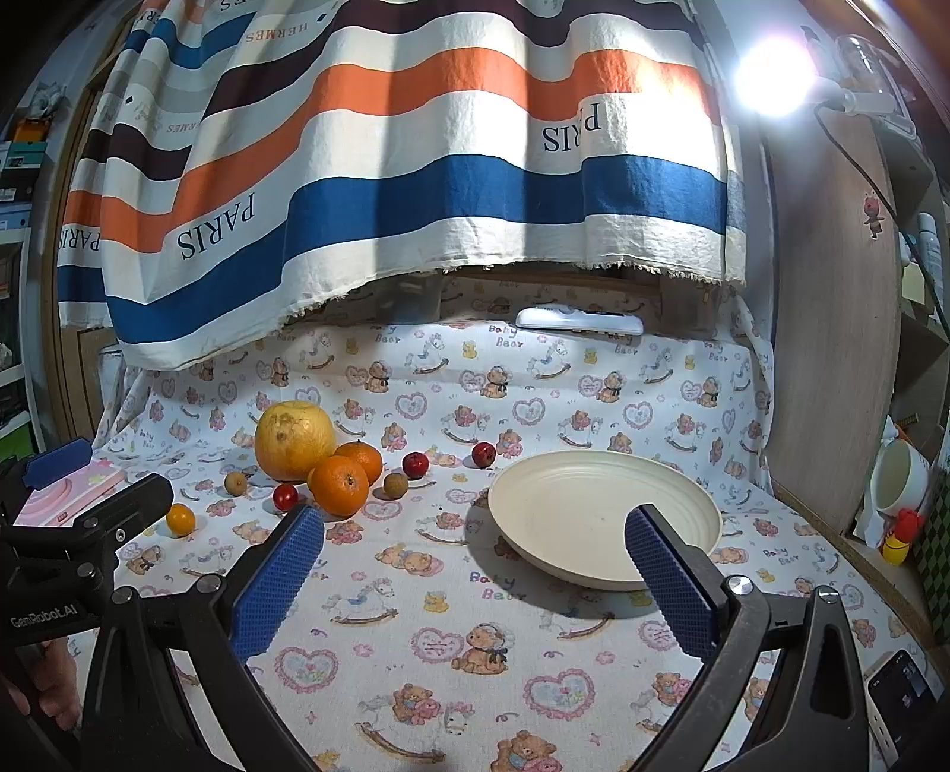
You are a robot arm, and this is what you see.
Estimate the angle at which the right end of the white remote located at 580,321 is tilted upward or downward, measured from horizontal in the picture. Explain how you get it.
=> Ends: right 644,328; left 515,316
Result: 6° downward.
